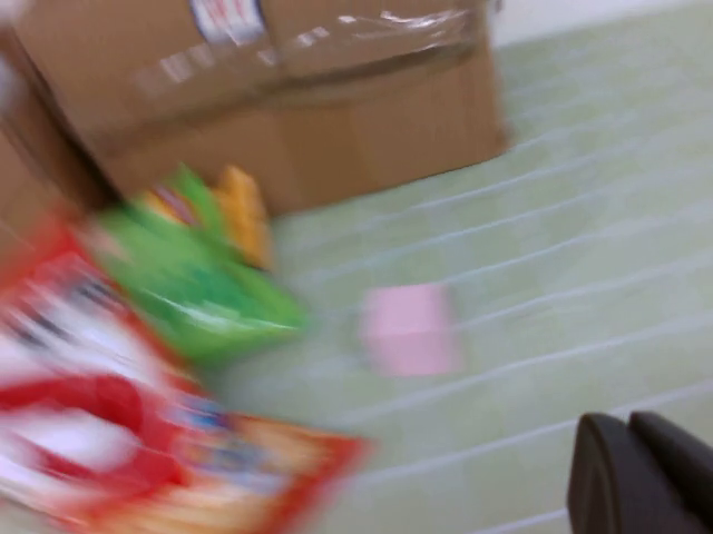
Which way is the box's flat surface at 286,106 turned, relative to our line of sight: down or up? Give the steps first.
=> Normal (right, down, forward): x=0.12, y=0.75, z=-0.65
Result: down
